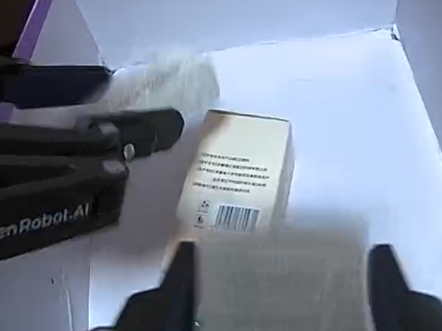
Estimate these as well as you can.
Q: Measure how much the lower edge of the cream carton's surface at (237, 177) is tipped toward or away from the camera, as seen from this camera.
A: 28° toward
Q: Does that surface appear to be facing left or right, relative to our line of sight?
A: left
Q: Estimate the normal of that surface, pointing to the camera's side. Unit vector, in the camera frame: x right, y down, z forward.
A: [-0.23, -0.49, -0.84]
